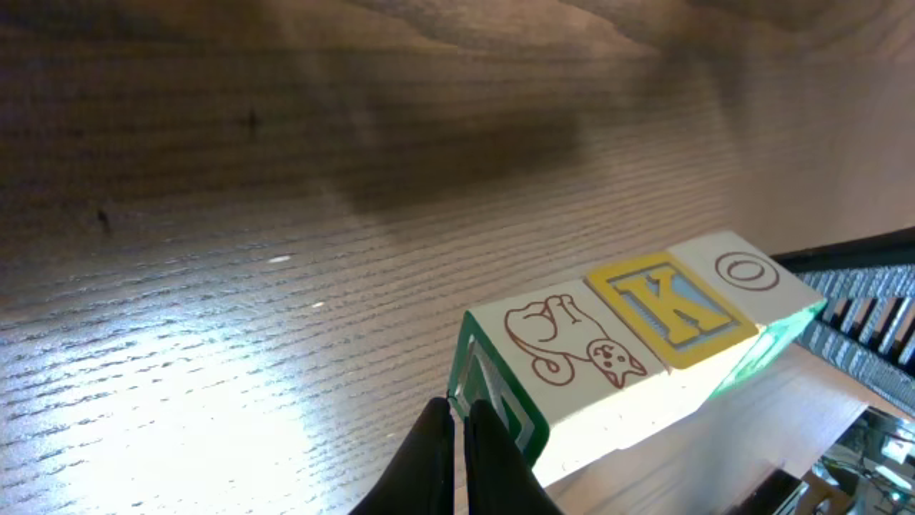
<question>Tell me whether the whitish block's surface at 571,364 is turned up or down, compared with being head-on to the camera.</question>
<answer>Up.</answer>
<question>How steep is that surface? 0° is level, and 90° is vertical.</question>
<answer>65 degrees.</answer>
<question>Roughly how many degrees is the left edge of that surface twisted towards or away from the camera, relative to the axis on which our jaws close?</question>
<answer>Towards by 9 degrees.</answer>
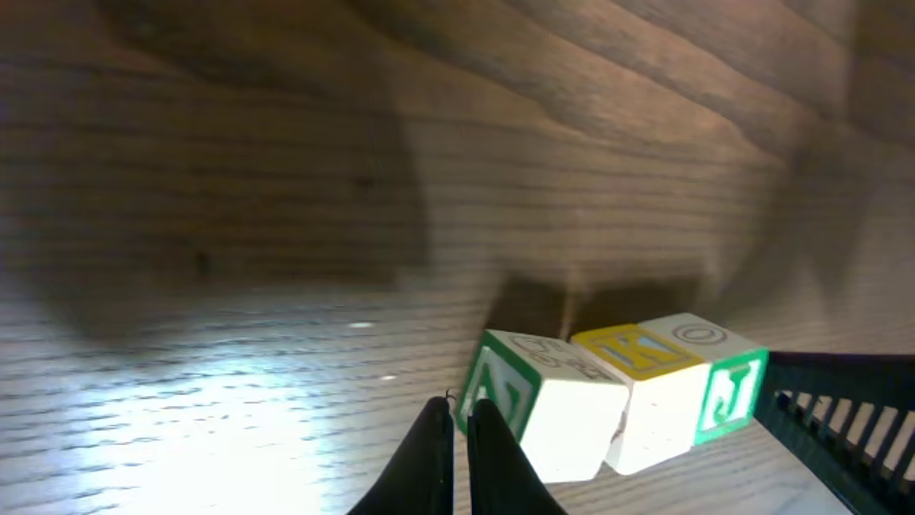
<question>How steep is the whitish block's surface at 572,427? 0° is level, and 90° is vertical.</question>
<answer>5 degrees.</answer>
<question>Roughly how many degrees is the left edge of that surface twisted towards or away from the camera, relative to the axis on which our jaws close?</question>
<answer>Towards by 22 degrees.</answer>
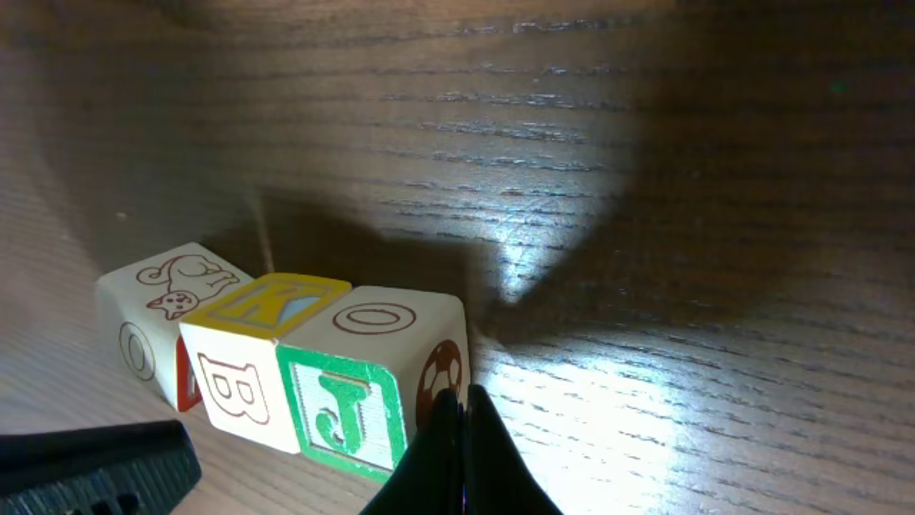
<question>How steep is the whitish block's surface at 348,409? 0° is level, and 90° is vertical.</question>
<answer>2 degrees.</answer>
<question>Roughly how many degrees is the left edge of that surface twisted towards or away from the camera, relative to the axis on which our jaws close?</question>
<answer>Away by 23 degrees.</answer>
